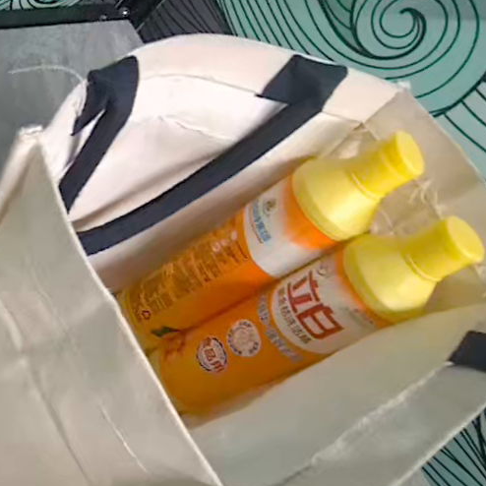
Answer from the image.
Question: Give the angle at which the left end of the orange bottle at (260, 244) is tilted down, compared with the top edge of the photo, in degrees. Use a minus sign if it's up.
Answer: 32

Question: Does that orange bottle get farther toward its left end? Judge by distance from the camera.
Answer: Yes.

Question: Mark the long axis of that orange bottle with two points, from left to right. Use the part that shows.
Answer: (130, 326) and (418, 144)

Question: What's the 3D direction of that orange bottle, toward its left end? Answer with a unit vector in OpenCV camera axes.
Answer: [-0.75, 0.52, 0.40]

